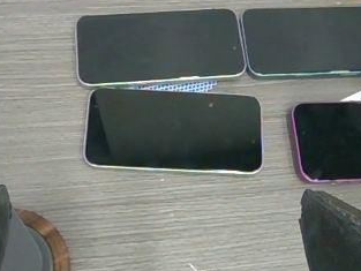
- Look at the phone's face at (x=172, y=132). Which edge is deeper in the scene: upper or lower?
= upper
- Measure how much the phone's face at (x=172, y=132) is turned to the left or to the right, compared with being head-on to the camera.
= 4 degrees right
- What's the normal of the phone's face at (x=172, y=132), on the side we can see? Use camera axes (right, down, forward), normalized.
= x=0.08, y=-0.32, z=-0.94
